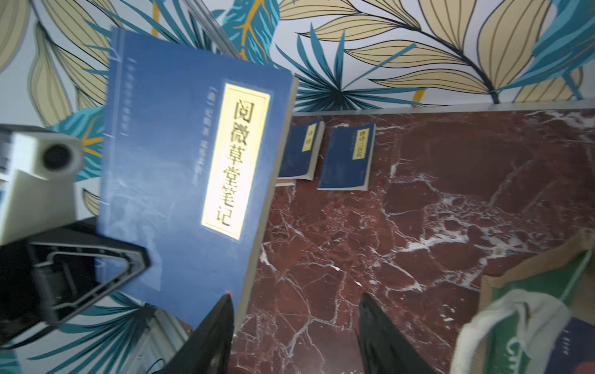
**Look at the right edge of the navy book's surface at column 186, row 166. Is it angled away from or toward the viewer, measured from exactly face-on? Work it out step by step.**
Normal (right, down, forward): x=-0.18, y=0.18, z=-0.97
Result: Toward.

